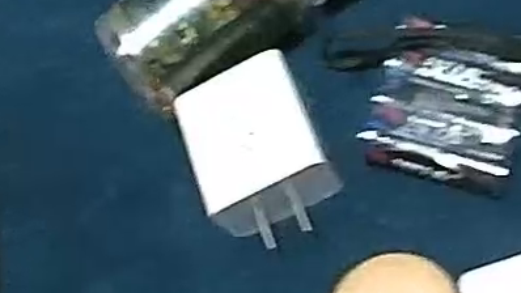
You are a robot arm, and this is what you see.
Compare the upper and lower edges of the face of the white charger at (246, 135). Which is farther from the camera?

the upper edge

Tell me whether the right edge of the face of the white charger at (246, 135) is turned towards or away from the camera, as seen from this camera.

towards the camera

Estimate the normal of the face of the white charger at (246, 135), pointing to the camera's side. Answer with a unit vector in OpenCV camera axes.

(-0.36, -0.38, -0.85)

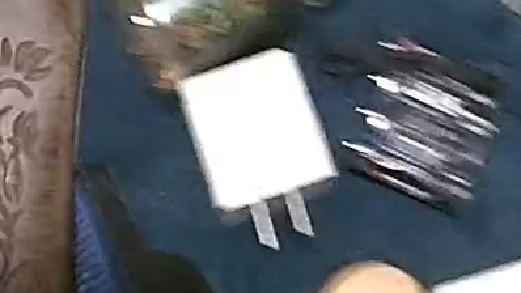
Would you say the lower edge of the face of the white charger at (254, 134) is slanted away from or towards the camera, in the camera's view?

towards the camera

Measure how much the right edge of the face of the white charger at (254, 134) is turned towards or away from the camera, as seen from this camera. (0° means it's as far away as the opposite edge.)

away from the camera by 5°

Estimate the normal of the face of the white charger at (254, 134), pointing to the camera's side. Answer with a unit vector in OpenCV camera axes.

(0.10, -0.30, -0.95)

